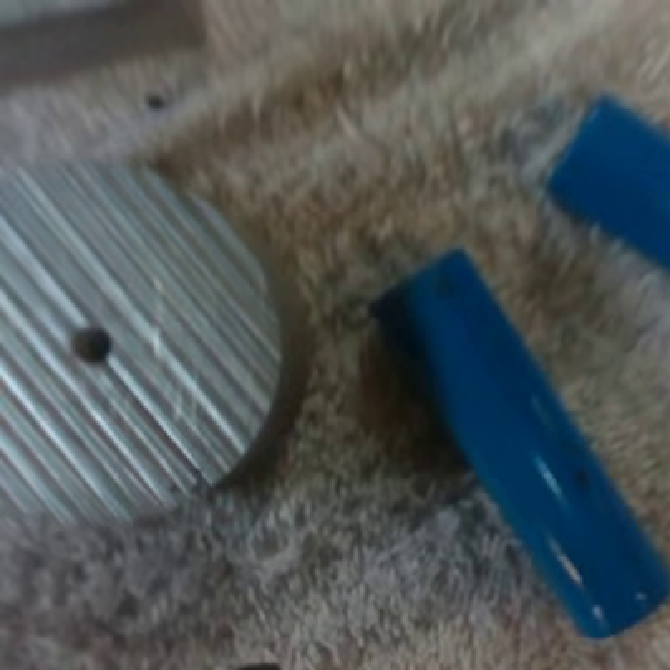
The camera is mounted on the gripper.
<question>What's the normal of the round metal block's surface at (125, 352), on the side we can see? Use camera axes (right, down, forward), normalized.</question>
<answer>(-0.12, -0.01, -0.99)</answer>
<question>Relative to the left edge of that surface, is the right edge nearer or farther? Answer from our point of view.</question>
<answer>Nearer</answer>
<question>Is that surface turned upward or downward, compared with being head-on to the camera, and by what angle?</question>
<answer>0°</answer>
